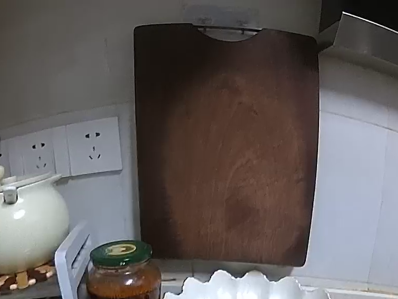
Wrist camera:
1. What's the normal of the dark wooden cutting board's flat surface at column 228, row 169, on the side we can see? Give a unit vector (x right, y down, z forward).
x=0.00, y=0.00, z=-1.00
